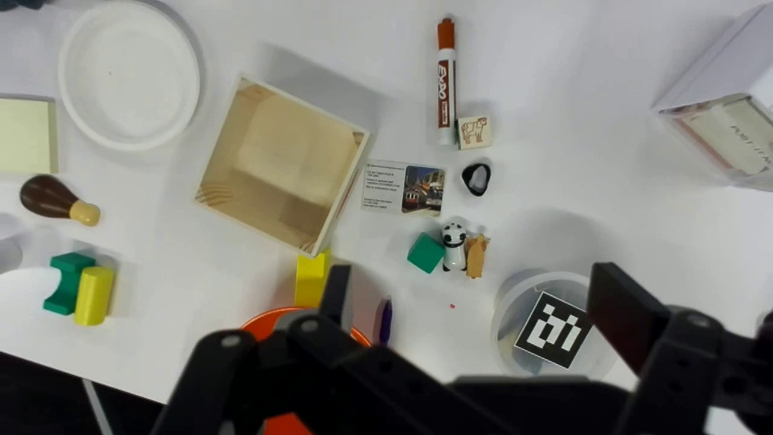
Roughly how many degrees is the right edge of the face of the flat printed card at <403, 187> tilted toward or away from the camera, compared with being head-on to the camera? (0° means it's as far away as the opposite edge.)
toward by 3°

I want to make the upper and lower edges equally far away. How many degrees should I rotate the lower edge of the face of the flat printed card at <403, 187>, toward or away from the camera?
turn it toward the camera by 6°

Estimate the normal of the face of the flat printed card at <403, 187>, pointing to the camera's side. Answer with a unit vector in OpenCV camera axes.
(-0.09, 0.18, -0.98)

